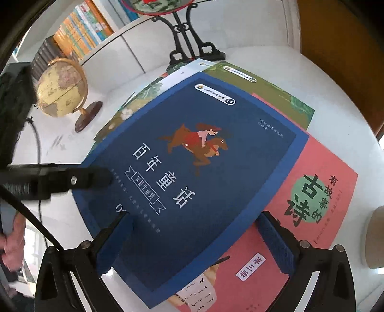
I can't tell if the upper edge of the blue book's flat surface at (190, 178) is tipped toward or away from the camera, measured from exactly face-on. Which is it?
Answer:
Away
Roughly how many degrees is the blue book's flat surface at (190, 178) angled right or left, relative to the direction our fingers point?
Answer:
Left by 8°
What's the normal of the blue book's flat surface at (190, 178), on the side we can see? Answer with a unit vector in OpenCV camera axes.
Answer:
x=-0.13, y=-0.45, z=-0.88
